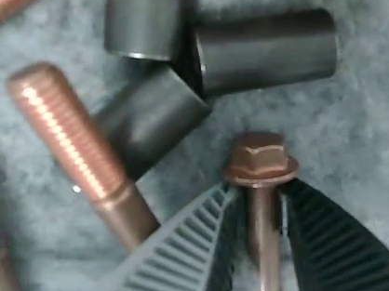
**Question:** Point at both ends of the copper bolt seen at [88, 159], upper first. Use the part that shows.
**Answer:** [26, 67] and [144, 242]

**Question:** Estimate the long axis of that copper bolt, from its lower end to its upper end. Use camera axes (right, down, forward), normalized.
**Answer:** x=-0.38, y=-0.79, z=-0.48

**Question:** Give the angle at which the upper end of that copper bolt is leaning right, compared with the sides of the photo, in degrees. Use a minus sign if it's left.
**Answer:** -34

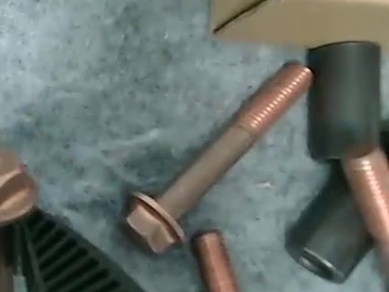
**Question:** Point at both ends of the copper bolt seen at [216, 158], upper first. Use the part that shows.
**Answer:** [306, 66] and [136, 240]

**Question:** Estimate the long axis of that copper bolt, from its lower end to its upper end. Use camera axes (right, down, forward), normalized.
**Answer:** x=0.62, y=-0.65, z=0.45

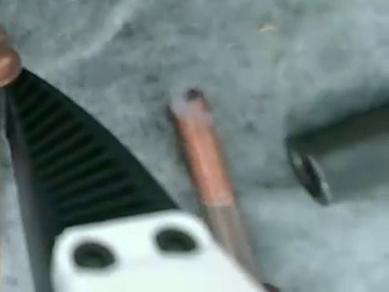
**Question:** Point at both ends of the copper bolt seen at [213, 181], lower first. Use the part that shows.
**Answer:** [245, 282] and [184, 91]

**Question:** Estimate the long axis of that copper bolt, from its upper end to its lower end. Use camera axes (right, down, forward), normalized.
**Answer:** x=0.24, y=0.86, z=0.45

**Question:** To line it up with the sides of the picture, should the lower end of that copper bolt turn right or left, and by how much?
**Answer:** Turn it 18 degrees left.

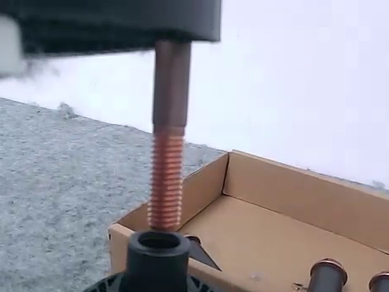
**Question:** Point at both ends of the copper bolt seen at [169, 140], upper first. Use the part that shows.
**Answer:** [173, 41] and [165, 230]

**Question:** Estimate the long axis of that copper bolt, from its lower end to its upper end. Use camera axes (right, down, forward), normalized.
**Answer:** x=0.07, y=-0.98, z=-0.20

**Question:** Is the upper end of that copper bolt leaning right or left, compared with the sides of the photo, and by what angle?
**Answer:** 3 degrees right.

